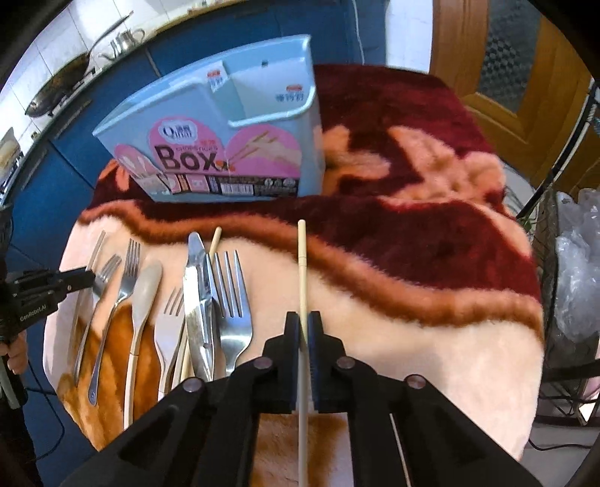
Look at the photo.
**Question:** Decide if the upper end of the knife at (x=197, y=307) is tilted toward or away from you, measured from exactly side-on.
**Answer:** Away

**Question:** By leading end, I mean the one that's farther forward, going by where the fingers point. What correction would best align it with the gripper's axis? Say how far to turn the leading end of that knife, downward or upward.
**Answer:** Turn it down by 54 degrees

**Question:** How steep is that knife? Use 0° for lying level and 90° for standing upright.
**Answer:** 4 degrees

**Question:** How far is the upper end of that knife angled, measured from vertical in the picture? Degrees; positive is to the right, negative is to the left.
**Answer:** -3

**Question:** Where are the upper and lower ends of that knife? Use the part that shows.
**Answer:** (x=197, y=232) and (x=205, y=381)

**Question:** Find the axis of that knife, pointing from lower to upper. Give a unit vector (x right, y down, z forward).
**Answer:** [-0.17, -0.89, 0.43]

